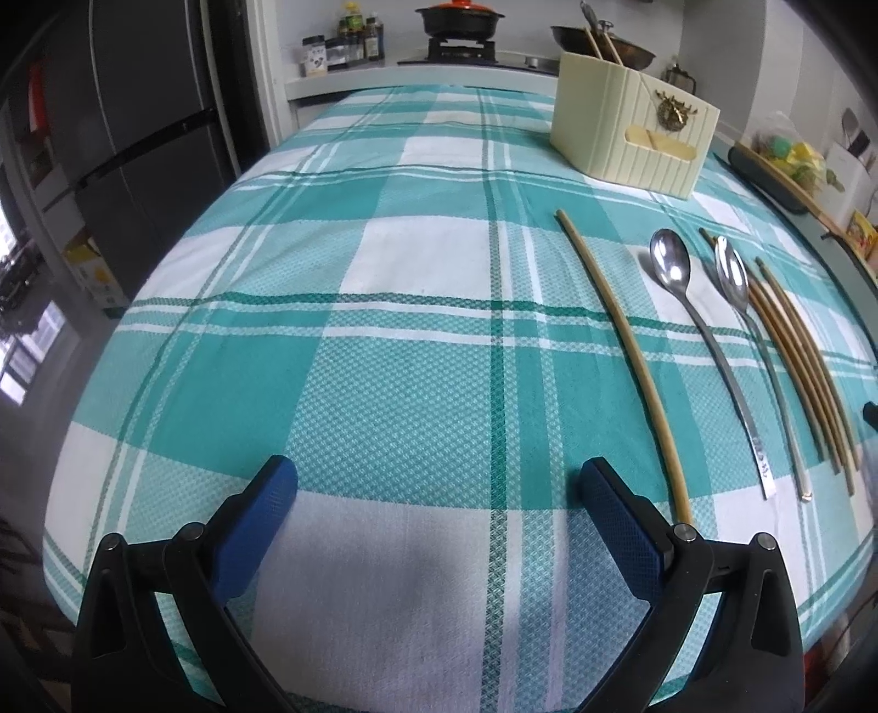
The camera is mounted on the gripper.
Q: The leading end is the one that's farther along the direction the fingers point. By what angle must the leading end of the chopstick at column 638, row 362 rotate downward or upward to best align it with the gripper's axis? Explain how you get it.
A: Ends: upper column 558, row 210; lower column 687, row 526
Axis, lower to upper (right, down, forward): (-0.05, -0.80, 0.59)
Fingers: (-0.02, -0.25, 0.97)
Result: Turn it 39° down
